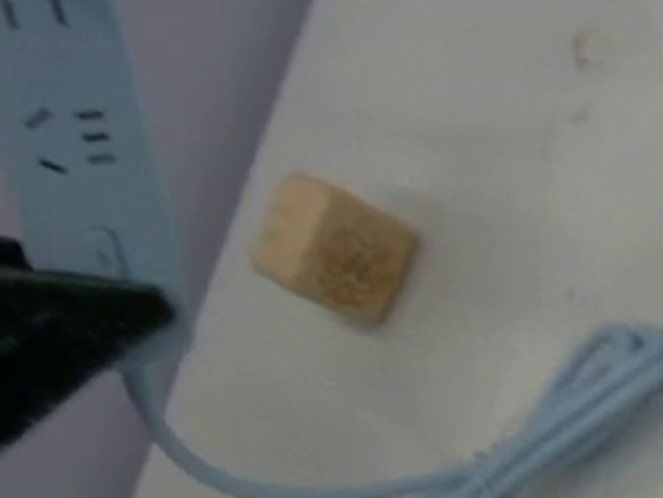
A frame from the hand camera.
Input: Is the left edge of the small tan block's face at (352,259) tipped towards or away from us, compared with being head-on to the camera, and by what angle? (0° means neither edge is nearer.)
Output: towards by 25 degrees
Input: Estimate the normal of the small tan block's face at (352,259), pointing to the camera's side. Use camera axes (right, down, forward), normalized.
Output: x=0.39, y=0.18, z=-0.90
